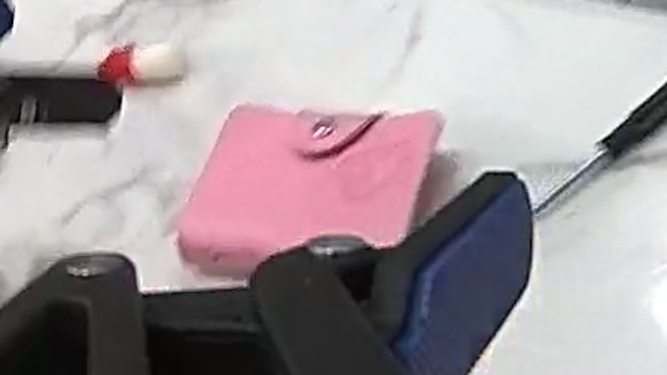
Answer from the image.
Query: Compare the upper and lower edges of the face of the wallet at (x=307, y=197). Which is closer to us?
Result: lower
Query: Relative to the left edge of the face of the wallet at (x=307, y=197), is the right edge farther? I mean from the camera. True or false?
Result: false
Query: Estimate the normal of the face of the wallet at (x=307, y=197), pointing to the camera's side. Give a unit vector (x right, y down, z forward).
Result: [-0.37, -0.63, -0.68]
